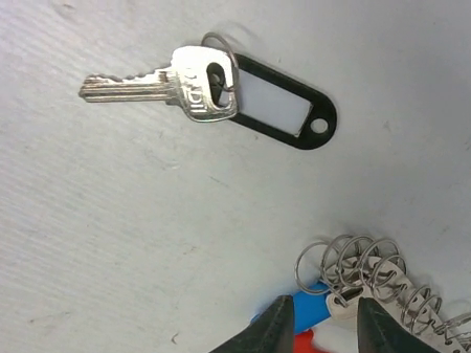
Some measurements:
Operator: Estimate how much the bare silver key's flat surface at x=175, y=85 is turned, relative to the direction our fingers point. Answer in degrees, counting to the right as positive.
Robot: 2
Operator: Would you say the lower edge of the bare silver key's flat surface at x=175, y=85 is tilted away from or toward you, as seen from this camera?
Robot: away from me
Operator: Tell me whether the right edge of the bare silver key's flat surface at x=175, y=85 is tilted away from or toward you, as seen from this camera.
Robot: toward me
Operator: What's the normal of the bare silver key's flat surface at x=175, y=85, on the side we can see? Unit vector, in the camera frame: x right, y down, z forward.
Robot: x=-0.16, y=0.52, z=-0.84
